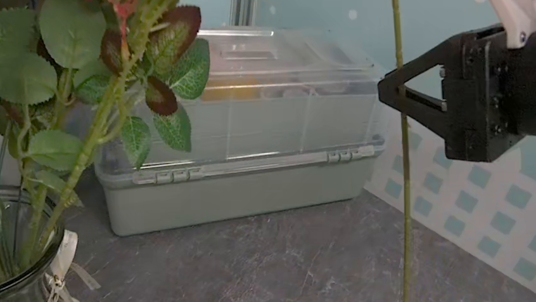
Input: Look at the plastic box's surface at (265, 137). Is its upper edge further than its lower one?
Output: No.
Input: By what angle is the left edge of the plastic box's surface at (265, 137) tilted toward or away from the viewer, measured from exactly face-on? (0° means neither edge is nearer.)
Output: Toward by 26 deg.
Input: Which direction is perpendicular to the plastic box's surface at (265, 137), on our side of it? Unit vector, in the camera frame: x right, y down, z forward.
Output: [0.41, 0.44, -0.80]
